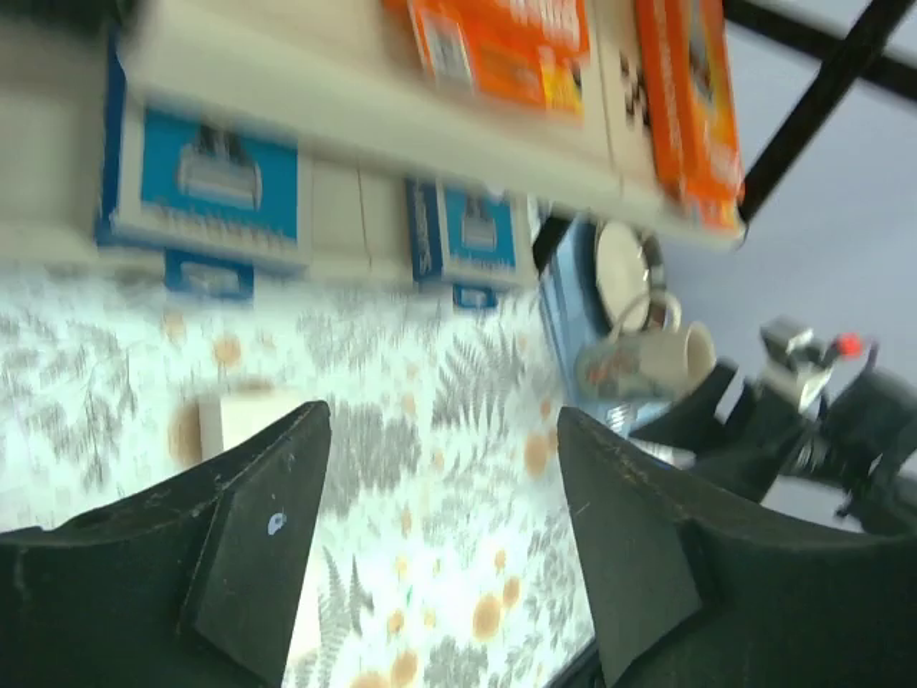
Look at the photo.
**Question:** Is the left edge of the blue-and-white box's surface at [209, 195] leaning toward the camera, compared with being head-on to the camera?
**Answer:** yes

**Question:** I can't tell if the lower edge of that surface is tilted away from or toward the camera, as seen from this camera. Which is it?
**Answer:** toward the camera

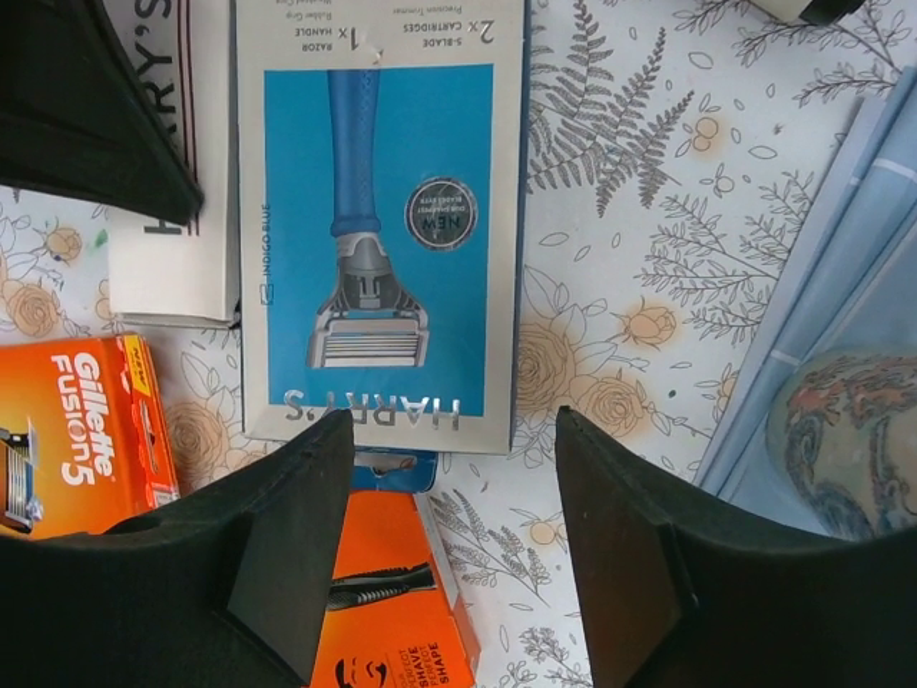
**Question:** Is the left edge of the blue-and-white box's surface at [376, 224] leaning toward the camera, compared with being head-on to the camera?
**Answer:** no

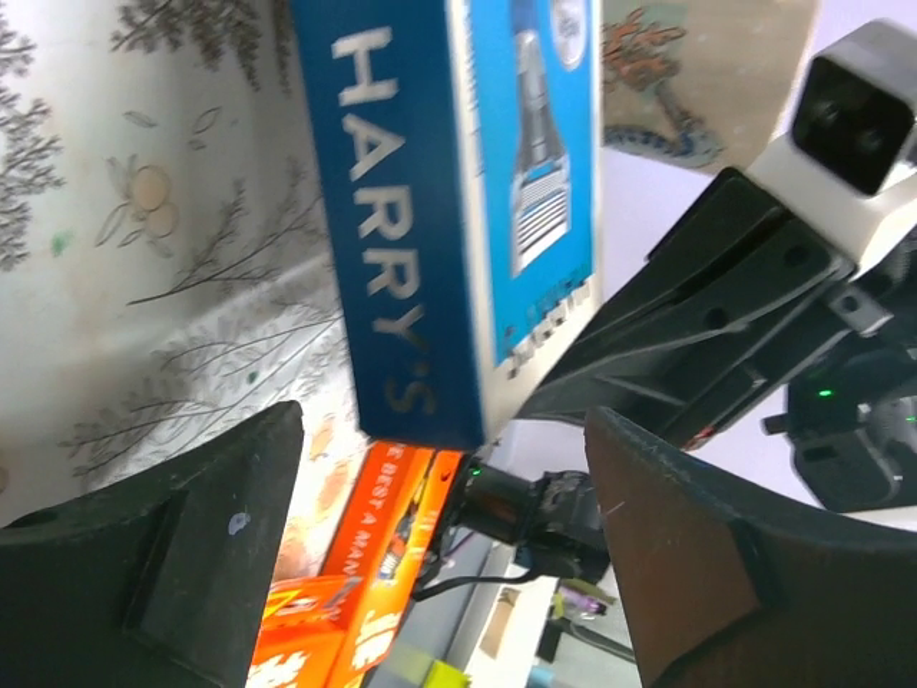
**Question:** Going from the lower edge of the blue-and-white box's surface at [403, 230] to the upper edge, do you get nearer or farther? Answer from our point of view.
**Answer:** nearer

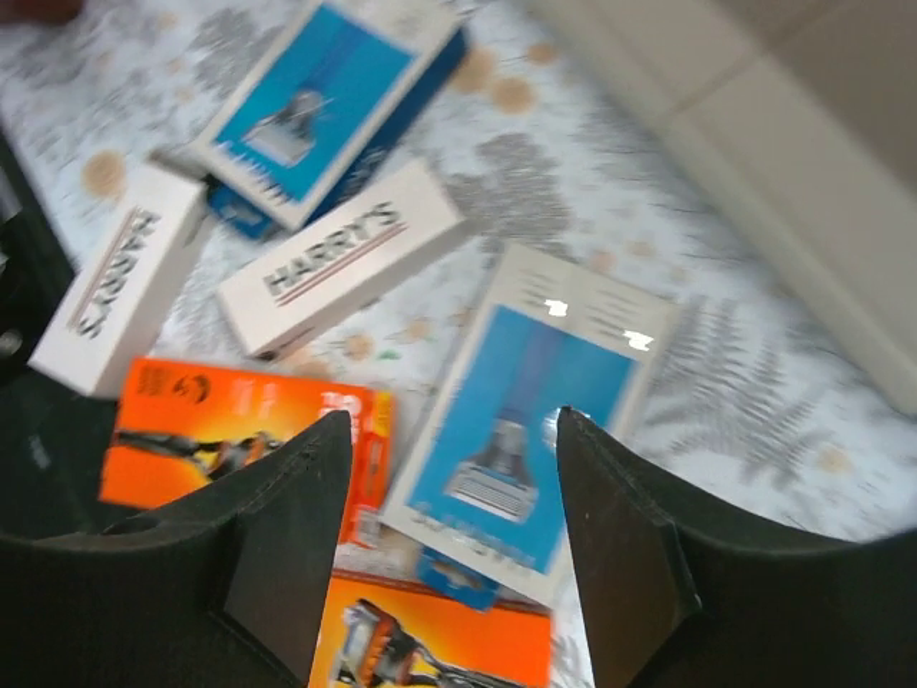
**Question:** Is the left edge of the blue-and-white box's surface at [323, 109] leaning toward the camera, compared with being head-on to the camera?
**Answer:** no

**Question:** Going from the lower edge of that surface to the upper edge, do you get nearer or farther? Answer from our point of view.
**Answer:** farther

